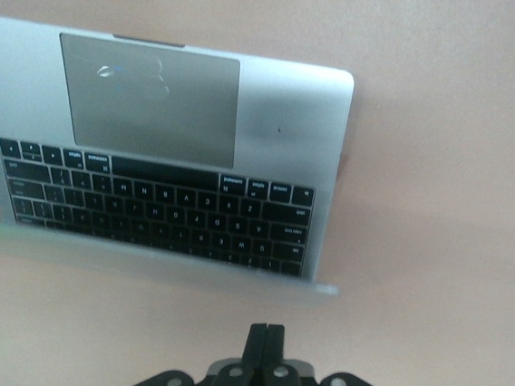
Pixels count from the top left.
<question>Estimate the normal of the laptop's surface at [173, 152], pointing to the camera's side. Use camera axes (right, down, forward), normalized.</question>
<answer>(-0.18, 0.36, -0.92)</answer>
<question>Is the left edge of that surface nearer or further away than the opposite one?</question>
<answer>further away</answer>
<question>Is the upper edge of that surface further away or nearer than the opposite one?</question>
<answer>nearer</answer>
